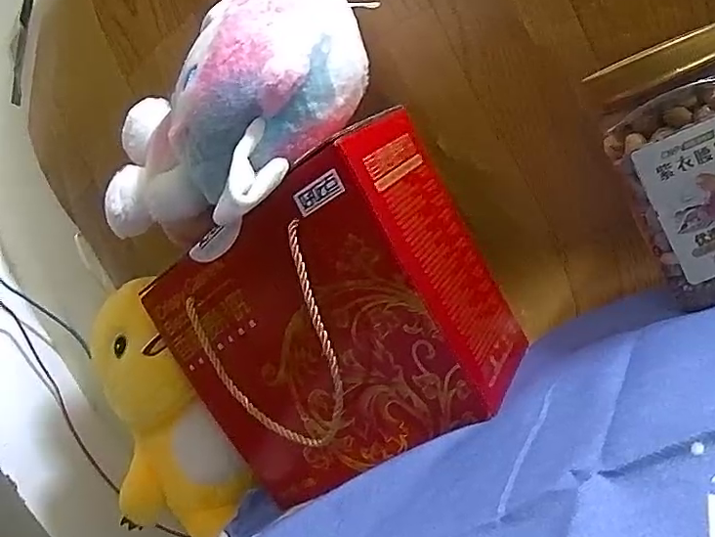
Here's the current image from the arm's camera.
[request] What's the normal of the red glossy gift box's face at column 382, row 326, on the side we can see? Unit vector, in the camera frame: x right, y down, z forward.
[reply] [-0.40, 0.34, -0.85]
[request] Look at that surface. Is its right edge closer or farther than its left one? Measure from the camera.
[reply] Closer.
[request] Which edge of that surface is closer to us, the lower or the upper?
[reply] The upper edge.
